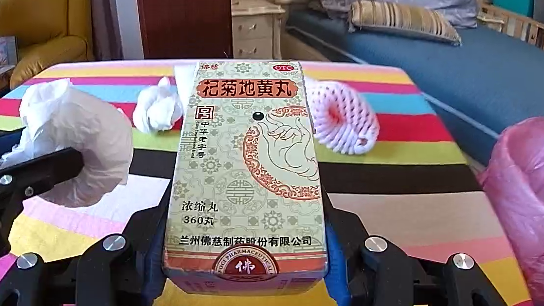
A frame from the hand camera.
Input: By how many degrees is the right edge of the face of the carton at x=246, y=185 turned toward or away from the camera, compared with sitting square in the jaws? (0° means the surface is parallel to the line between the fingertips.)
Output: 1 degree toward
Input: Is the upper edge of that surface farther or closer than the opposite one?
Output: Farther
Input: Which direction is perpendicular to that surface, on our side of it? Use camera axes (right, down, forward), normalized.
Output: (0.05, -0.56, -0.82)
